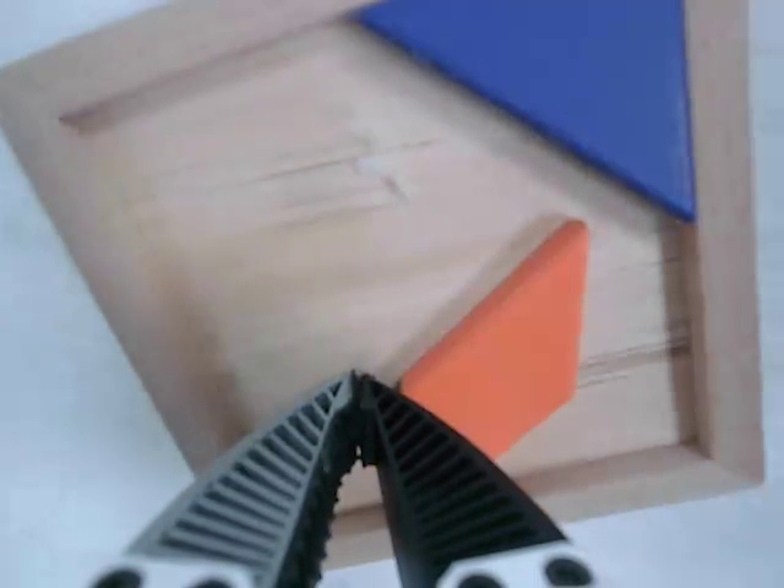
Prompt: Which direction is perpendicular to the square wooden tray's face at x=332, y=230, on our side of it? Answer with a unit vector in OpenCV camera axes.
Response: x=-0.04, y=0.39, z=-0.92

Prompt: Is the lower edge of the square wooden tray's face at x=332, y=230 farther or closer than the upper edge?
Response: Farther

